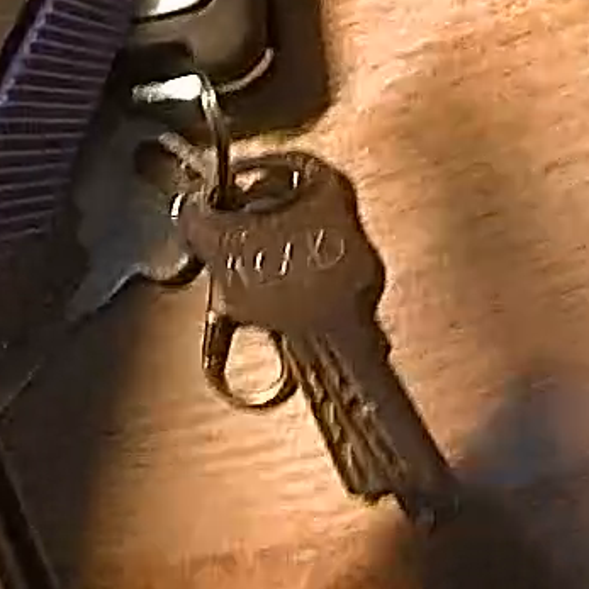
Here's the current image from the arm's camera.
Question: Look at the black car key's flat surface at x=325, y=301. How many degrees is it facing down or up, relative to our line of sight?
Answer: up by 6 deg

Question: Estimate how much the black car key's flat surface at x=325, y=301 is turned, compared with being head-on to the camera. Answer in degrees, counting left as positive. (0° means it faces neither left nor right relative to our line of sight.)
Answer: -4

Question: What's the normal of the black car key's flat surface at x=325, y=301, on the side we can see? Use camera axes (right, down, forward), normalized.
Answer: [0.05, -0.12, -0.99]

